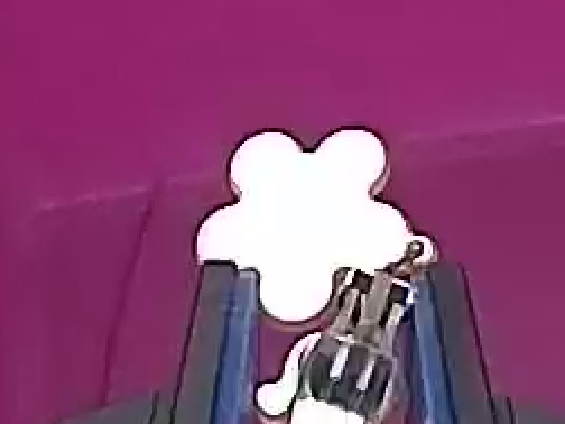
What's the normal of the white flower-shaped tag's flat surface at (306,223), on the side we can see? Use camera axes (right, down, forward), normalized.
x=-0.11, y=-0.54, z=-0.84
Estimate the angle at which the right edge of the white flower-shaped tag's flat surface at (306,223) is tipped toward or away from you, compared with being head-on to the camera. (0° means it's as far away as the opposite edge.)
toward by 7 degrees
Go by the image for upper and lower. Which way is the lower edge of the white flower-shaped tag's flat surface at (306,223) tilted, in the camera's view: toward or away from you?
toward
